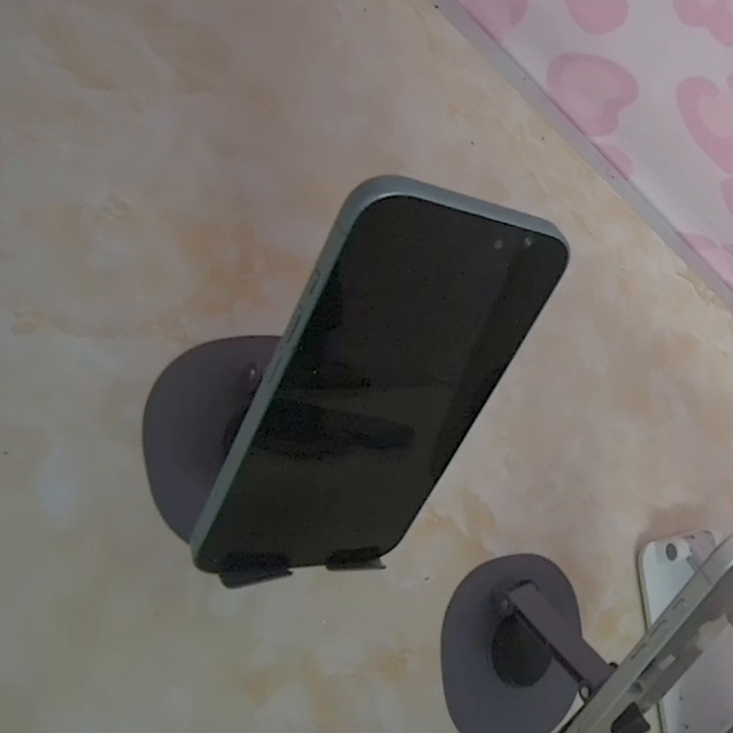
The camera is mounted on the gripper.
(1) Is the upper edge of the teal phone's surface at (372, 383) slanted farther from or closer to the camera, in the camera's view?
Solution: Closer to the camera
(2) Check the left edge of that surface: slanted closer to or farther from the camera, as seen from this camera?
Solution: Closer to the camera
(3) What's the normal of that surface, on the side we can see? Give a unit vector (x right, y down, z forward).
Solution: [0.25, 0.68, -0.68]
